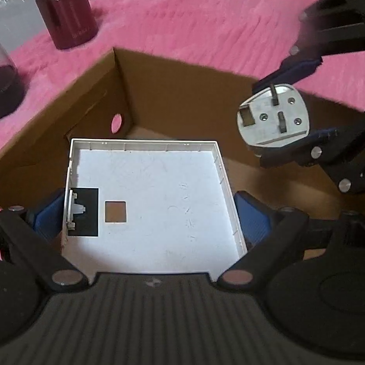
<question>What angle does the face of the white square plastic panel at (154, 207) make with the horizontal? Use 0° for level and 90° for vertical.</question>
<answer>15°</answer>
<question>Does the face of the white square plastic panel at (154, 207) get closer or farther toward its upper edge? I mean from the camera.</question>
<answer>farther</answer>
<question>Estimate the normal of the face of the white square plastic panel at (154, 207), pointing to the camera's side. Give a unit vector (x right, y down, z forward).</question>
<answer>x=0.15, y=-0.51, z=-0.85</answer>
